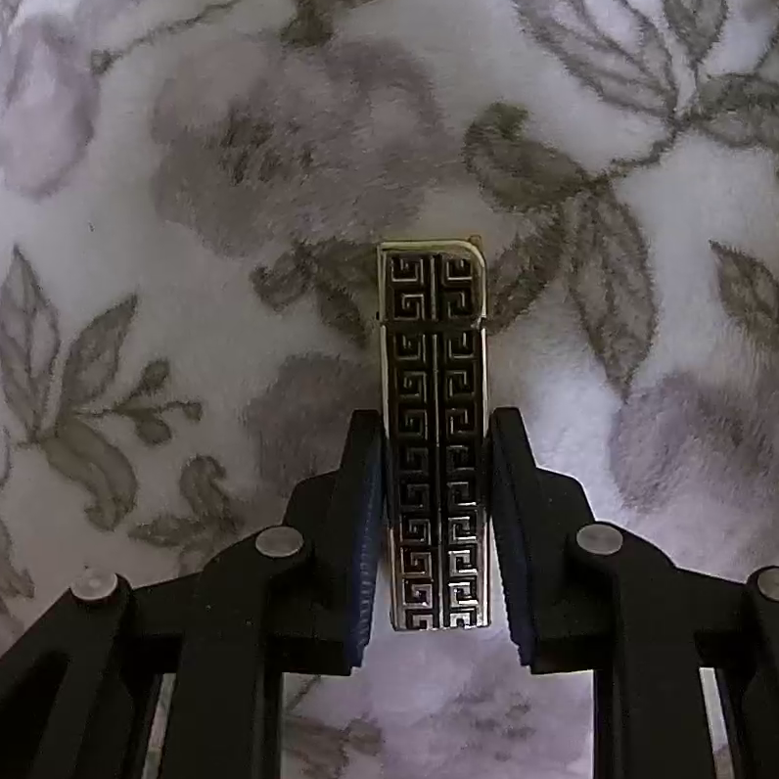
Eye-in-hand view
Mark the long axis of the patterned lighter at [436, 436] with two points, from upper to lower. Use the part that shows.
[430, 239] and [442, 631]
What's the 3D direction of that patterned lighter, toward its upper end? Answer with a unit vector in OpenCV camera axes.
[-0.03, -0.99, -0.15]
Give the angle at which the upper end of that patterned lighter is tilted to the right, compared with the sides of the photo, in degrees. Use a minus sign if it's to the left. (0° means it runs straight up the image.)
-2
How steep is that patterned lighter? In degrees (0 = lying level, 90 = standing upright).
2°
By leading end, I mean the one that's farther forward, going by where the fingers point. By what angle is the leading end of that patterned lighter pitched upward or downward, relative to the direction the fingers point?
72° up
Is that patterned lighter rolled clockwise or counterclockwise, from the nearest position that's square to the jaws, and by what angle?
2° CCW
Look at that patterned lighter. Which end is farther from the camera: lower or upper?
Lower
